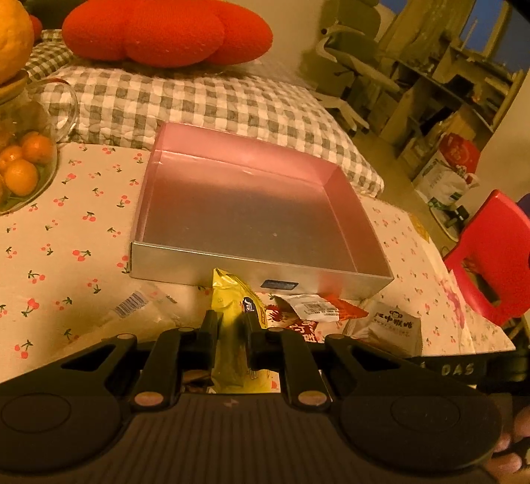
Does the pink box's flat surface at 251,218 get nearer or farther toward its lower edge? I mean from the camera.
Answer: nearer
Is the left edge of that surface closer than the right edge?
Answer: yes
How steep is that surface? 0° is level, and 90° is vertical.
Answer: 0 degrees
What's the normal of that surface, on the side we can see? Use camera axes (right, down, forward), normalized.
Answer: (0.38, -0.62, -0.69)
